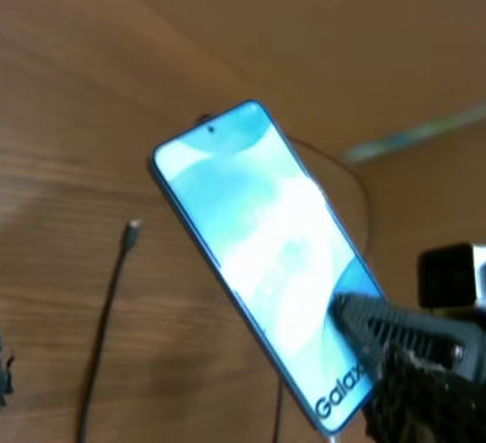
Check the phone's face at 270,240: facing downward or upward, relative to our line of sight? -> Up.
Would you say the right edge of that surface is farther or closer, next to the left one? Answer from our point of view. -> Farther.
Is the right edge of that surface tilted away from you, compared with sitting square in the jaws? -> Yes.
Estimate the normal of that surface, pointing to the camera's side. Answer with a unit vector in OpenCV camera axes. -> [0.49, -0.18, -0.85]
